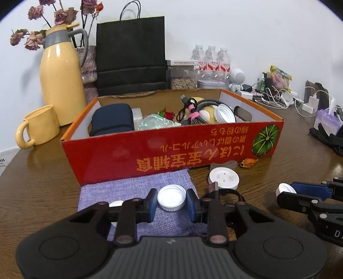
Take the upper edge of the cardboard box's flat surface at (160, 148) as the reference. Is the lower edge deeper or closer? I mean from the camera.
deeper

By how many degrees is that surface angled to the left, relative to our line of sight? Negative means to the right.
-12

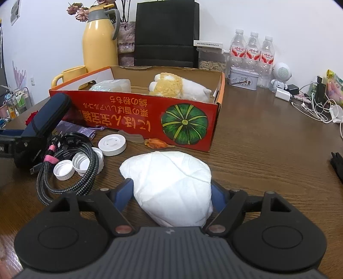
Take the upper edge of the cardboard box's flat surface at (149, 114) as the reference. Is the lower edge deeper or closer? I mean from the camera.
deeper

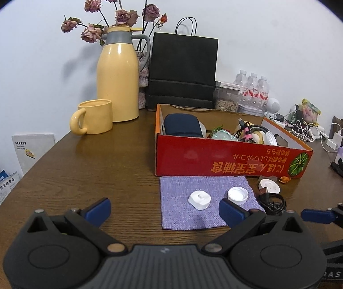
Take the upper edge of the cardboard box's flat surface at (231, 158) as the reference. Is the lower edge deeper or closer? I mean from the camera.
deeper

